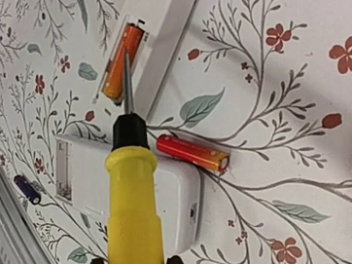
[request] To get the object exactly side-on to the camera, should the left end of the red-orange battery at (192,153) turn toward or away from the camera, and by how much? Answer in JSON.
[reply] {"turn": "toward", "degrees": 31}
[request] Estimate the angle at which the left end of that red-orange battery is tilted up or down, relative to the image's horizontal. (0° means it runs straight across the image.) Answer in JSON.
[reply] {"direction": "up", "degrees": 19}
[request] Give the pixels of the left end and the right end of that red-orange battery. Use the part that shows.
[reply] (157,140) and (228,165)
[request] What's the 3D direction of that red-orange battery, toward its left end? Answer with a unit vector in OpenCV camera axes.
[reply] (-0.78, -0.25, 0.57)
